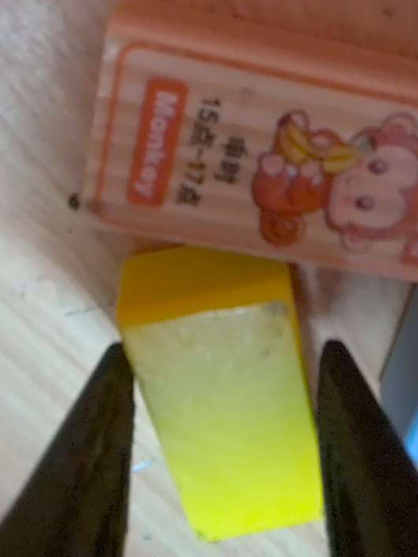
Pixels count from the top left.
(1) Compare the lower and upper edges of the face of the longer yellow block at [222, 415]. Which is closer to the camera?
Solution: the upper edge
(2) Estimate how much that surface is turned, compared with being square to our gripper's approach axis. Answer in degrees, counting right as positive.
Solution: 1
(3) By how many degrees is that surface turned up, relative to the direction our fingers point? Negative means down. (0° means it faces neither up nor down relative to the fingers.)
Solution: 6
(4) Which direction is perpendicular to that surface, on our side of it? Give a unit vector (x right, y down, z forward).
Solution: [-0.01, 0.66, -0.75]
